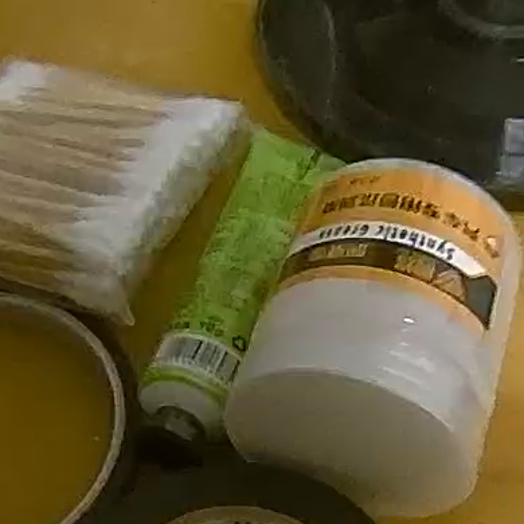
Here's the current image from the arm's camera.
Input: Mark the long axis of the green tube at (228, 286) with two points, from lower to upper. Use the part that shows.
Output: (167, 434) and (290, 139)
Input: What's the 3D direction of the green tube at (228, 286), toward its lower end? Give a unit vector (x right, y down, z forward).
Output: x=-0.26, y=0.65, z=-0.71
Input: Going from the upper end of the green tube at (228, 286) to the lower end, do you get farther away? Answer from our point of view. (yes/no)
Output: no
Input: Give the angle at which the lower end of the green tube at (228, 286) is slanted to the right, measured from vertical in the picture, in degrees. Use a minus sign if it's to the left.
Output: -23
